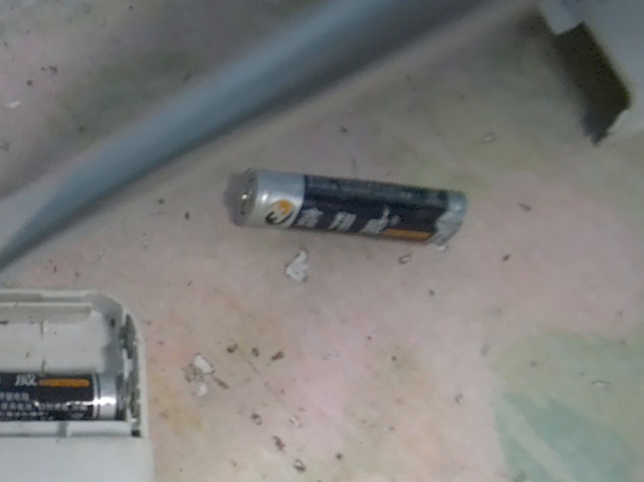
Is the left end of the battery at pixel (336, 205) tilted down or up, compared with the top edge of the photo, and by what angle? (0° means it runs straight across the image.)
7° up
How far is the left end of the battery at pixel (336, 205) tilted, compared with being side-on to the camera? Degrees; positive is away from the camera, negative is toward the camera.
-26
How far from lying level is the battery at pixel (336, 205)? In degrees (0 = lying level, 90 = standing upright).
1°
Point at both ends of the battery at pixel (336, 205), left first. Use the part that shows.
(230, 192) and (462, 221)
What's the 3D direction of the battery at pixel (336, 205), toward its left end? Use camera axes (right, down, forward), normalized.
x=-0.89, y=-0.19, z=-0.42
